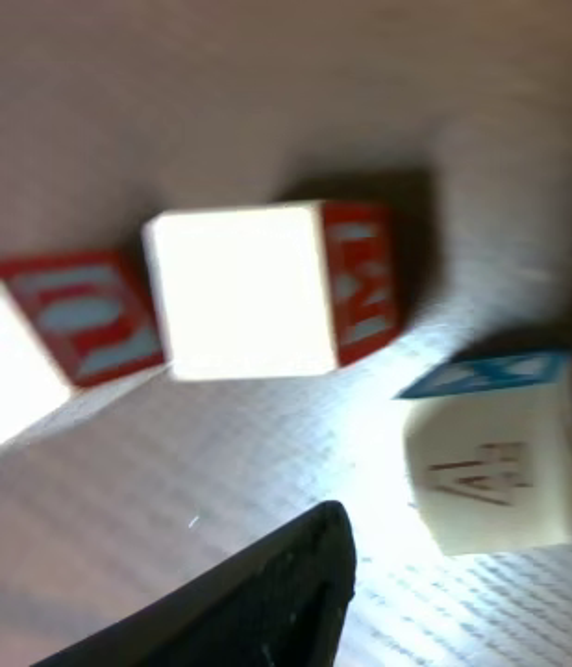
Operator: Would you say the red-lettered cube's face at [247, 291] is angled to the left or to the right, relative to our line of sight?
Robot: Left
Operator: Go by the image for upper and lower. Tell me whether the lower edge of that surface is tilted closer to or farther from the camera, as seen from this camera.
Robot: Farther
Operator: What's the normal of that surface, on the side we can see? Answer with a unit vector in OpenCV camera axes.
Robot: (-0.50, 0.19, -0.85)
